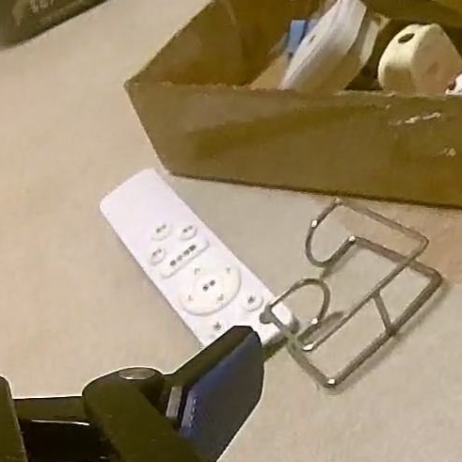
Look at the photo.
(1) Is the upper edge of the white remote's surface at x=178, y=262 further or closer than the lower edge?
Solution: Further
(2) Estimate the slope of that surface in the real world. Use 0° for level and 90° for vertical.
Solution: 5 deg
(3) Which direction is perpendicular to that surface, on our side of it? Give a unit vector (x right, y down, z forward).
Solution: (-0.36, -0.63, -0.69)
